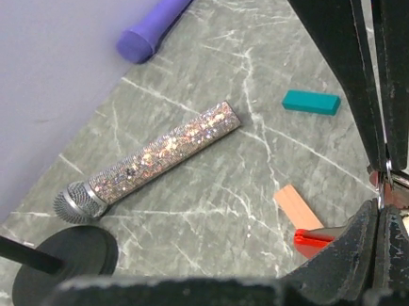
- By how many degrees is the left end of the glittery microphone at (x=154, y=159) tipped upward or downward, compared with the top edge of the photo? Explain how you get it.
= Ends: left (x=59, y=216); right (x=233, y=111)
Result: downward by 31 degrees
